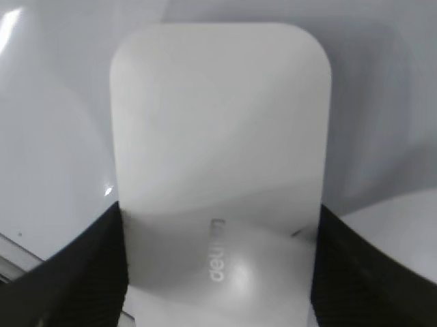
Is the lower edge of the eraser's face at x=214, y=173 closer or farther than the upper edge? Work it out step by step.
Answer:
Normal (right, down, forward): [-0.09, 0.32, -0.94]
Result: farther
